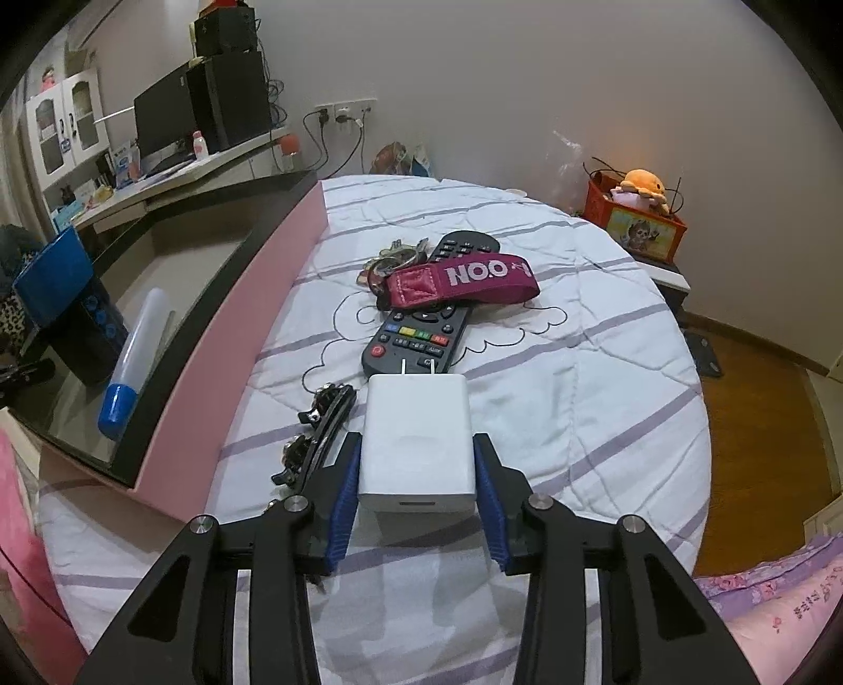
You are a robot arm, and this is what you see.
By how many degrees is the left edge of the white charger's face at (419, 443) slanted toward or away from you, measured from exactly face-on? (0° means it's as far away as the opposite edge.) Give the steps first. Normal (right, down, forward): [-0.01, -0.69, -0.72]
Result: 1° away from me
